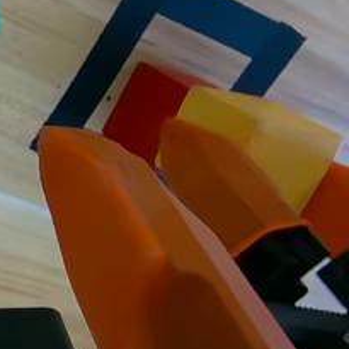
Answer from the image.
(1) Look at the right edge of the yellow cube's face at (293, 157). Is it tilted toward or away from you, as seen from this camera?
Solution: Away.
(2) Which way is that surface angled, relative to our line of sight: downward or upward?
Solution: Down.
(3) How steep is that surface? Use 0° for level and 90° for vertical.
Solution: 3°.
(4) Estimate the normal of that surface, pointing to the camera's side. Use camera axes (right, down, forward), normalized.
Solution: [0.55, 0.42, -0.72]
